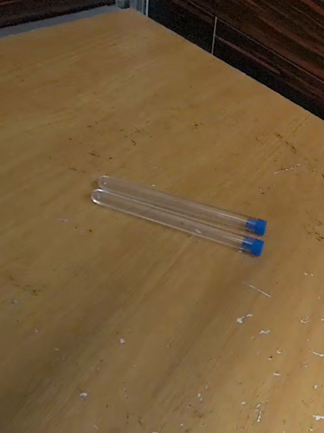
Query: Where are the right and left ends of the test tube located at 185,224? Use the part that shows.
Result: 262,249 and 91,193
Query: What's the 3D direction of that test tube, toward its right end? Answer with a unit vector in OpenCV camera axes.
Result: [0.92, 0.30, -0.24]
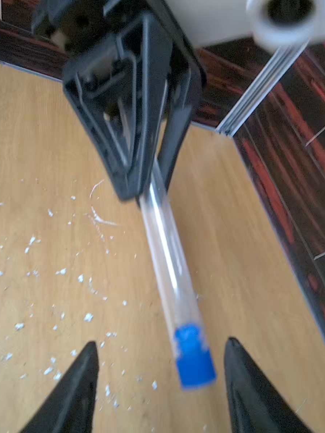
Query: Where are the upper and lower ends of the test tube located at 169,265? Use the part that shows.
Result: 145,163 and 199,386
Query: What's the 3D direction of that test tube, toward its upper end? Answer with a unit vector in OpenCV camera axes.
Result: [-0.24, -0.89, 0.38]
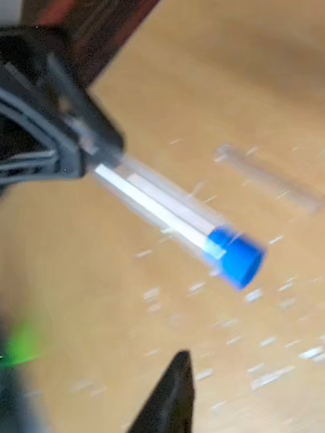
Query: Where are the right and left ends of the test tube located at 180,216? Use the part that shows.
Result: 256,274 and 102,156
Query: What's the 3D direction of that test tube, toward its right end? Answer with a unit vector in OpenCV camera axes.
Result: [0.69, 0.52, -0.51]
